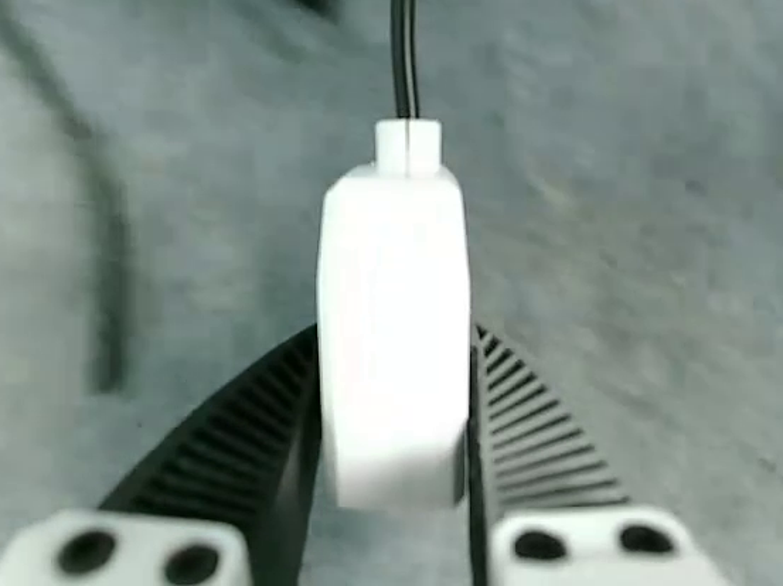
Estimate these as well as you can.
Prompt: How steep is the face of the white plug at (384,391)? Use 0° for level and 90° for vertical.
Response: 13°

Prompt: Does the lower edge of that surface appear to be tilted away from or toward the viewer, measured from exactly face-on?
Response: away from the viewer

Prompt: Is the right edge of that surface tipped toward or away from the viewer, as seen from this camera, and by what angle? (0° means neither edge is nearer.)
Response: toward the viewer by 7°

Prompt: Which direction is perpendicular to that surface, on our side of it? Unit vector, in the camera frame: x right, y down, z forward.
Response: x=-0.11, y=0.16, z=-0.98

